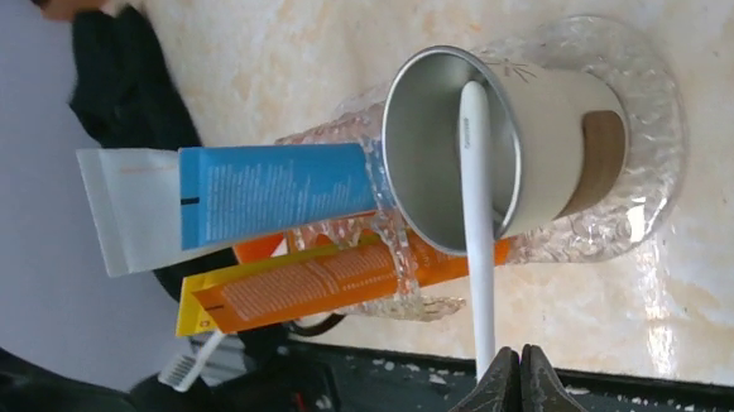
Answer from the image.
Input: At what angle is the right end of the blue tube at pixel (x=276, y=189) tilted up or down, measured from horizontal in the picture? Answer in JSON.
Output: {"direction": "up", "degrees": 7}
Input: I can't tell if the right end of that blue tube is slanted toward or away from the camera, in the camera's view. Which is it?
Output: away
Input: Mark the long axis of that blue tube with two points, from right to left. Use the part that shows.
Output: (x=369, y=176) and (x=169, y=203)
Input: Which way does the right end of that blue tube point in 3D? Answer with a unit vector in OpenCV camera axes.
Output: x=0.90, y=-0.17, z=0.41
